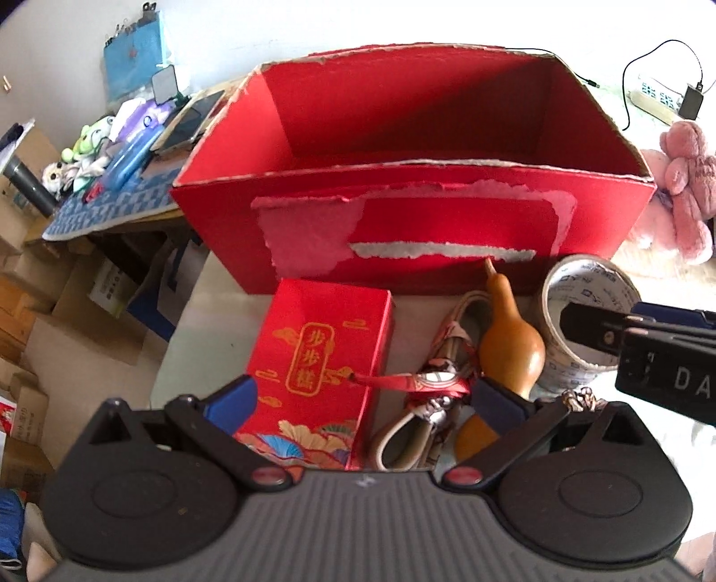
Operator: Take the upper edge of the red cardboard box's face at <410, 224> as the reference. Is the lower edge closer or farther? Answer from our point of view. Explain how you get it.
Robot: Normal (right, down, forward): x=-0.10, y=0.86, z=-0.50
Result: farther
